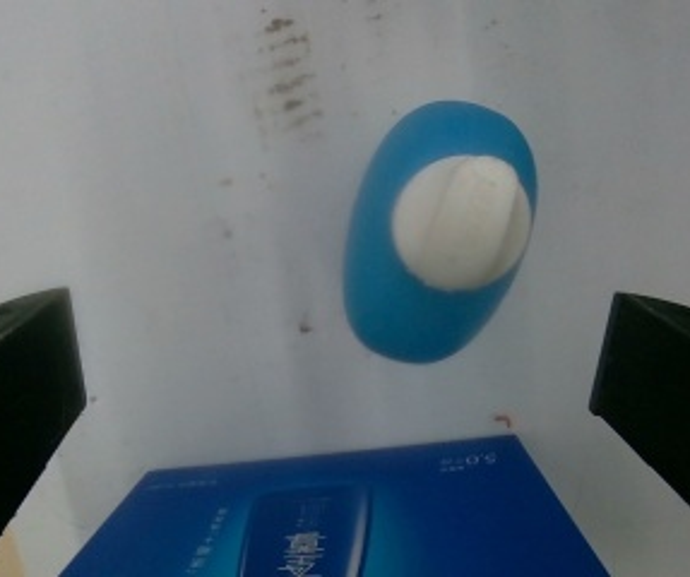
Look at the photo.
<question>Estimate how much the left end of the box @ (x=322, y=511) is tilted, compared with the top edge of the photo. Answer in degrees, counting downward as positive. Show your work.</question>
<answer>Ends: left (x=68, y=528); right (x=586, y=492)
Result: 4</answer>
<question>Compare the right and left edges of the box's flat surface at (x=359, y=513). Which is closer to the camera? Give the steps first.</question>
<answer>Normal (right, down, forward): (-0.15, -0.98, -0.16)
Result: The right edge</answer>
